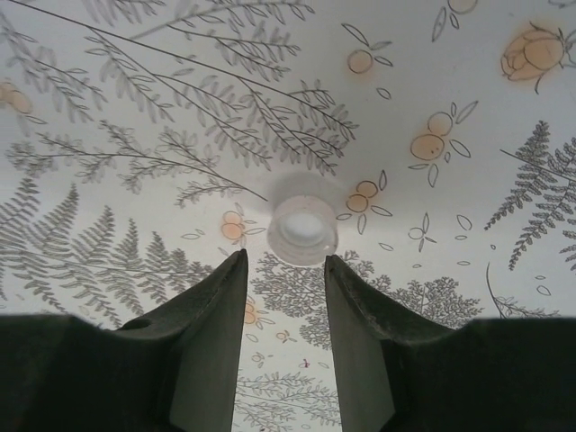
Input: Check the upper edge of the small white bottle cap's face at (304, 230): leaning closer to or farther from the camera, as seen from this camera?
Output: Closer to the camera
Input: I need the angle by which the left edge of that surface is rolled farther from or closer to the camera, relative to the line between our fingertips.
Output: 3 deg farther from the camera
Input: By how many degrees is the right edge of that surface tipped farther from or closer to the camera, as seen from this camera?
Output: 1 deg closer to the camera
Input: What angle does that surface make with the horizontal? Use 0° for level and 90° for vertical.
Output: 3 deg
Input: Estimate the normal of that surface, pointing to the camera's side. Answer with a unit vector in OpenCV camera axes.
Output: [-0.06, 0.50, -0.86]
